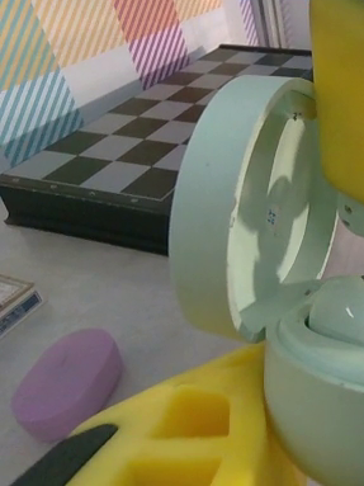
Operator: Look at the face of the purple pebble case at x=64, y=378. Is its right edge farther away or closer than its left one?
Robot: closer
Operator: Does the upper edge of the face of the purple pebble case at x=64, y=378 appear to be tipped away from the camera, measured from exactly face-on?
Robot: yes
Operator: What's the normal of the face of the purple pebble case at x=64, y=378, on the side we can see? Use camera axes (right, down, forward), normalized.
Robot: x=-0.24, y=-0.75, z=-0.61
